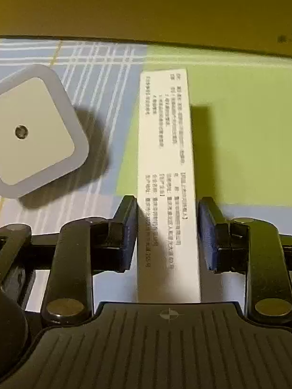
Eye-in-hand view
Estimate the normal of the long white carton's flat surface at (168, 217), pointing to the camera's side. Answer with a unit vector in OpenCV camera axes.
[-0.20, -0.37, -0.91]
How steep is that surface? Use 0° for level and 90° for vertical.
3 deg
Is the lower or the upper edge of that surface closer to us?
Lower
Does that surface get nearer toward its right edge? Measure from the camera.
Yes
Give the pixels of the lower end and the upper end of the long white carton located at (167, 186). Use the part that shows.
(168, 303) and (165, 69)
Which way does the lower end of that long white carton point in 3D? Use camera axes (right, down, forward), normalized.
[-0.02, 0.93, -0.36]
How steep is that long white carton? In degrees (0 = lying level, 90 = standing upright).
3 deg
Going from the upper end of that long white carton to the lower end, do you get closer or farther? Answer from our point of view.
Closer
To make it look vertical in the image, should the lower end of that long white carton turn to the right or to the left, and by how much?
Turn it 1 deg left
